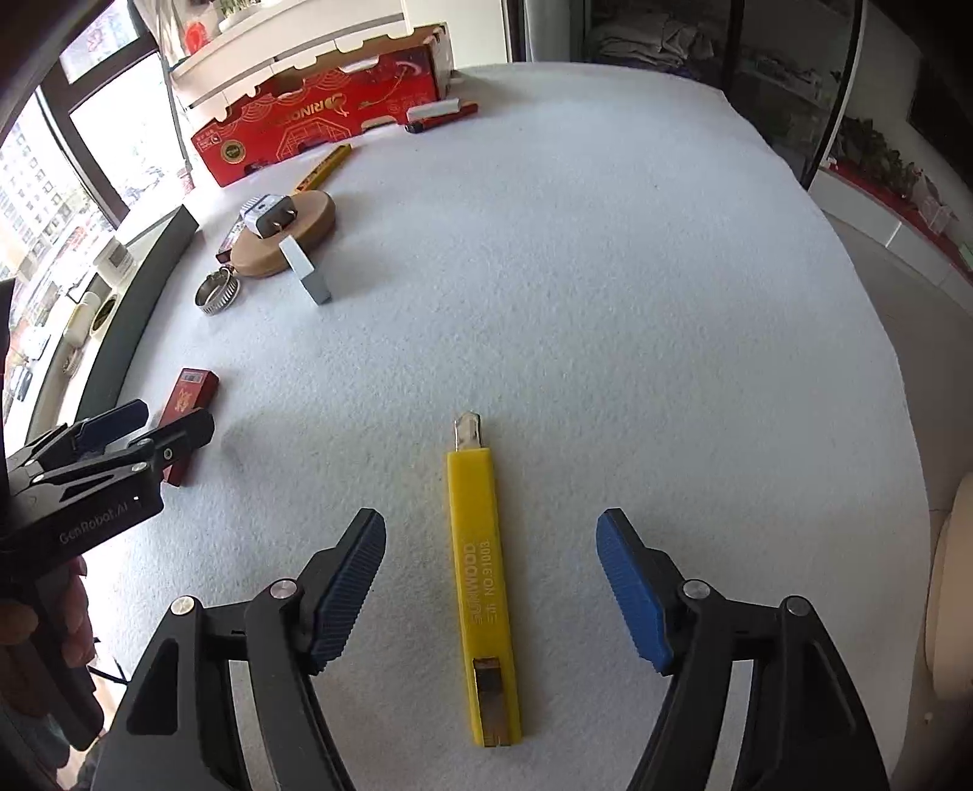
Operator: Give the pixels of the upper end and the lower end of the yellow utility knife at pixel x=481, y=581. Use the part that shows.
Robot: x=465, y=412 and x=499, y=746
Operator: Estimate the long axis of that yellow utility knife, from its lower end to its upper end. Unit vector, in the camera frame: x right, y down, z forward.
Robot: (-0.09, -0.89, 0.44)
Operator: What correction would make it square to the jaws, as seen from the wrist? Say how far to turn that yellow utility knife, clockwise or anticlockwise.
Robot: turn it clockwise by 7°
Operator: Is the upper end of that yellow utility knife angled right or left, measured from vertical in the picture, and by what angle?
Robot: left by 6°
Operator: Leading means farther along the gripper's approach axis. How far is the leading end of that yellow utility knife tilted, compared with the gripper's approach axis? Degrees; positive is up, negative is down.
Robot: 52
